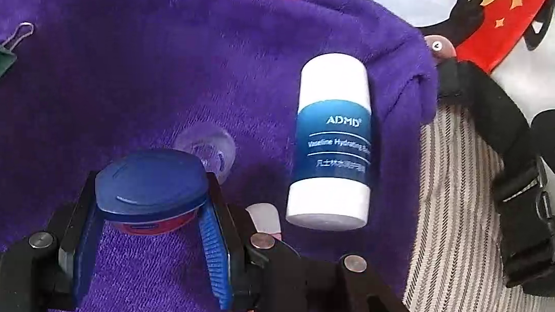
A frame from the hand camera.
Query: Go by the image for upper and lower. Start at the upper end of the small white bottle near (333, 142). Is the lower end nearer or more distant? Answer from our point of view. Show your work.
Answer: Ends: lower (326, 230); upper (330, 53)
Axis, upper to lower (right, down, forward): [-0.10, 0.92, -0.37]
Result: Nearer
